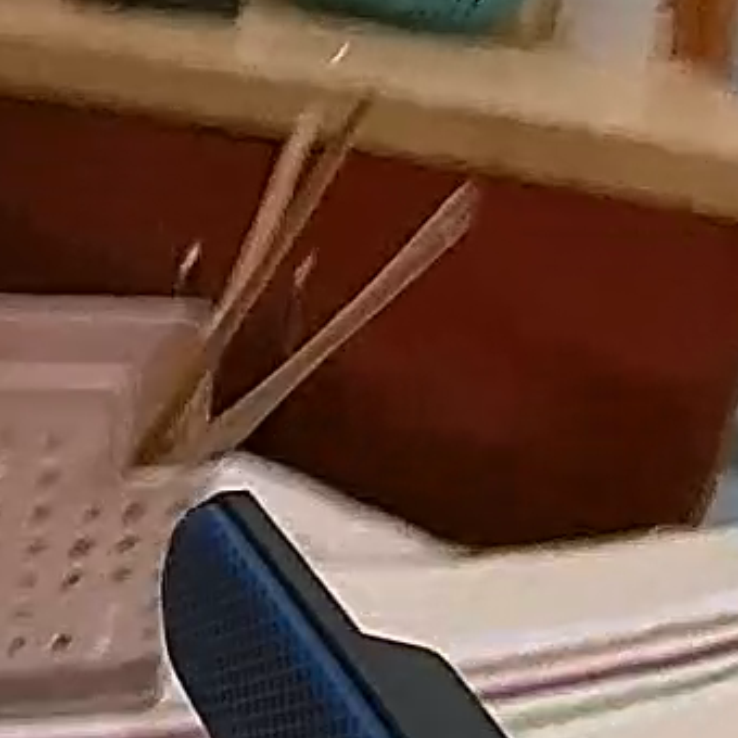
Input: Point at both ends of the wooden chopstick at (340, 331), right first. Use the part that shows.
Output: (480, 191) and (193, 464)
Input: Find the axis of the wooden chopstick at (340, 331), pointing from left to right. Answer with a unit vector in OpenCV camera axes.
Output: (0.73, -0.63, -0.26)
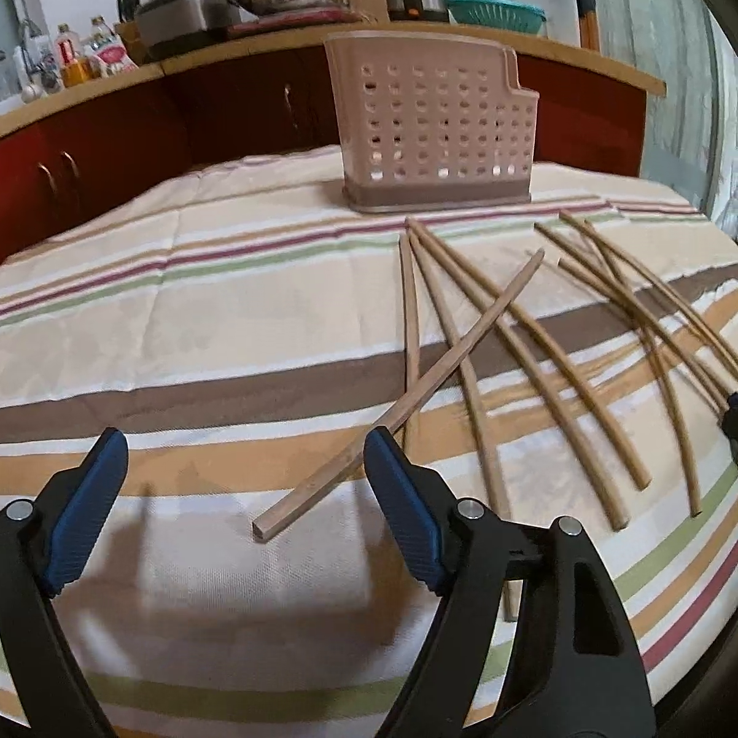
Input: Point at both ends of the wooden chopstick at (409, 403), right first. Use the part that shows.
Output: (541, 250) and (252, 533)
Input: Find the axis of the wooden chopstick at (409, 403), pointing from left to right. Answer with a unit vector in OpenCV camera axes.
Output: (0.67, -0.55, 0.49)
